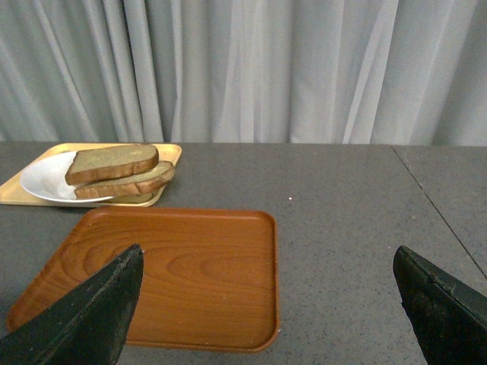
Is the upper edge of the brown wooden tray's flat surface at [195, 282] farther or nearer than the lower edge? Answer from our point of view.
Farther

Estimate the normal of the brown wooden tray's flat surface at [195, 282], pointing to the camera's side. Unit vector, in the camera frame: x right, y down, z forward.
x=-0.02, y=-0.84, z=-0.54

